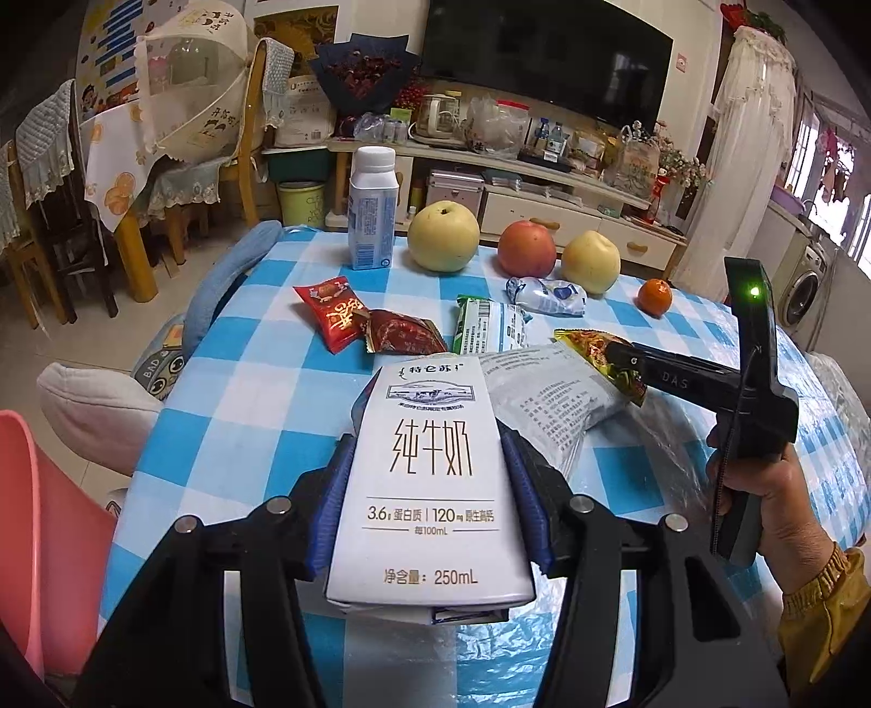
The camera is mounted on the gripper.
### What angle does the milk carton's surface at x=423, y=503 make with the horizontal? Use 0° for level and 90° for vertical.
15°

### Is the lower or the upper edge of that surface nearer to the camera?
lower

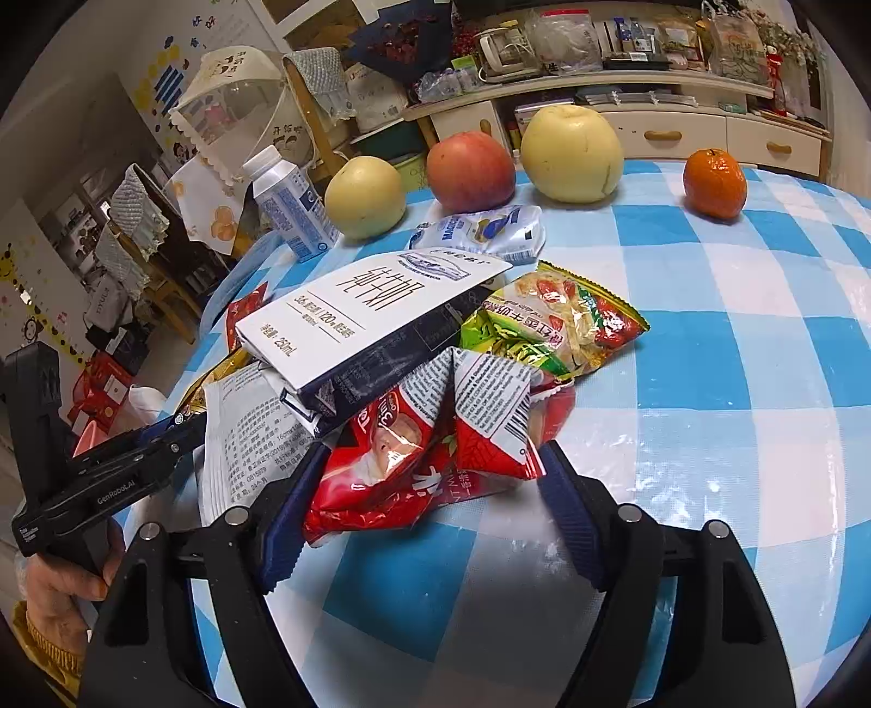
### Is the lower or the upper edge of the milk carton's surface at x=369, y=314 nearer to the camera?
lower

